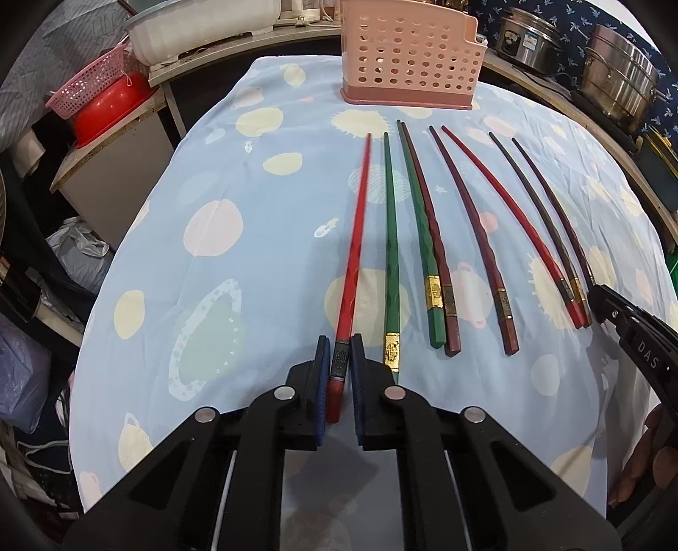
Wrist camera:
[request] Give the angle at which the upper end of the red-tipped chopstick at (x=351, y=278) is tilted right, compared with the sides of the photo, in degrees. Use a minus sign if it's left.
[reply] 8
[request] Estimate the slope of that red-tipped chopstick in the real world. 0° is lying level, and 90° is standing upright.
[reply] 1°
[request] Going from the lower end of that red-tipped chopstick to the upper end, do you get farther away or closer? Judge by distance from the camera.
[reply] Farther away
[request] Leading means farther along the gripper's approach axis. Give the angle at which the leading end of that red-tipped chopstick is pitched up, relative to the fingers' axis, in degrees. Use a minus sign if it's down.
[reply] 43
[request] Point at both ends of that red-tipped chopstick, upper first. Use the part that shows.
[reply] (x=369, y=134) and (x=330, y=423)
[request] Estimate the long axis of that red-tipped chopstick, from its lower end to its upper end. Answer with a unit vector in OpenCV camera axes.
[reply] x=0.14, y=-0.84, z=0.52
